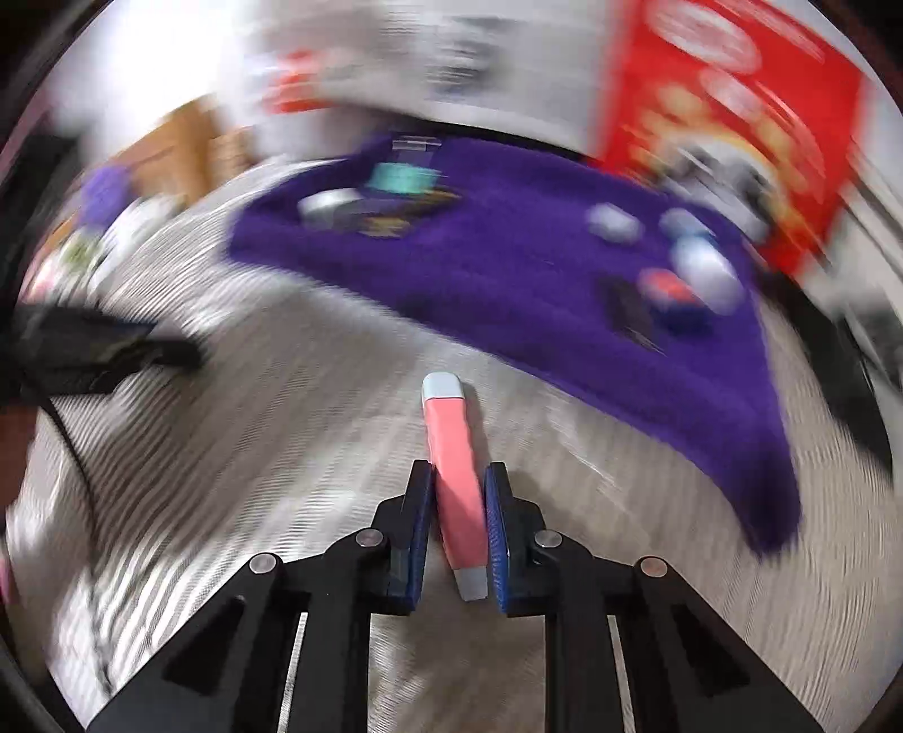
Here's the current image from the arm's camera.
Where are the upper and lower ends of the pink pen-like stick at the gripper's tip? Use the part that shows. <437, 372> and <475, 599>
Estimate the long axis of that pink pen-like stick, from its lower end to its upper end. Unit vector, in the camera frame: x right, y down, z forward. [-0.14, -0.79, 0.60]
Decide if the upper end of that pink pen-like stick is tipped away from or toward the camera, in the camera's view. away from the camera
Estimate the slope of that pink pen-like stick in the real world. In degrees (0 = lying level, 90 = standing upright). 0 degrees
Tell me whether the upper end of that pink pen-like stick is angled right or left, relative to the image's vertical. left
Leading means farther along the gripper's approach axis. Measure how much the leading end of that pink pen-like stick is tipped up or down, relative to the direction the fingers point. 41 degrees up
